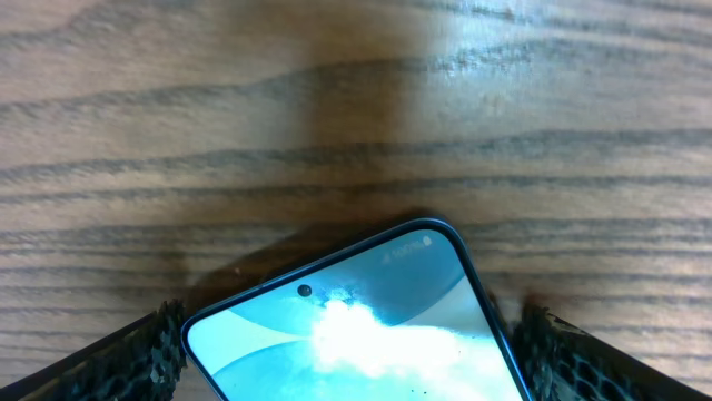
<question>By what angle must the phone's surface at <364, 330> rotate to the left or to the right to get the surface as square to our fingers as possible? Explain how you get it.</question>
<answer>Normal (right, down, forward): (-0.04, 0.28, -0.96)
Fingers: (0.01, -0.44, 0.90)
Result: turn it 2° to the right</answer>
